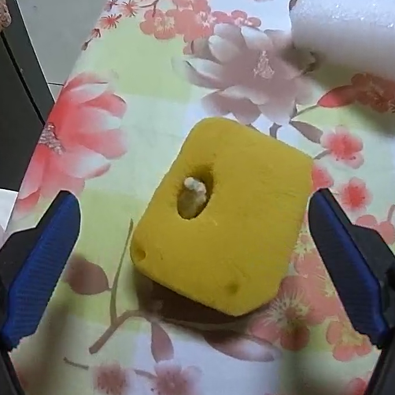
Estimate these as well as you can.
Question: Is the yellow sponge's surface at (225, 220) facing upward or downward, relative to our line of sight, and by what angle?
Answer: 12 degrees up

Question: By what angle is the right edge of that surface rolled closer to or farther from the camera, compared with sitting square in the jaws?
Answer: 2 degrees farther

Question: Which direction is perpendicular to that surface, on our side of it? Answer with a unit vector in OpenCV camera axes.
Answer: x=0.05, y=-0.27, z=-0.96

